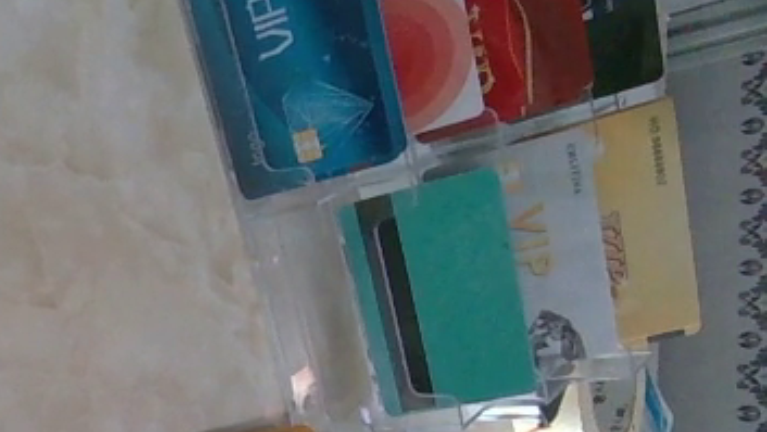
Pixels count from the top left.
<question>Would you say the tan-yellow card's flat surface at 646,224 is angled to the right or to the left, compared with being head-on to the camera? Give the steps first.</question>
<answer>Normal (right, down, forward): (0.23, 0.13, -0.96)
Result: Right</answer>
